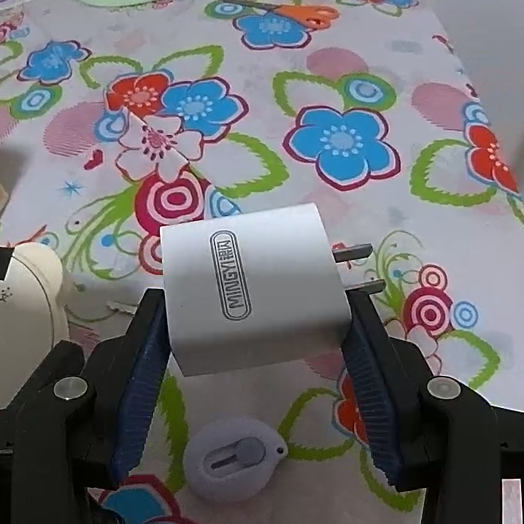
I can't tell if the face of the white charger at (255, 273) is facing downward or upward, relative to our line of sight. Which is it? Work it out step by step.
Normal (right, down, forward): (-0.02, -0.50, -0.86)
Result: Up
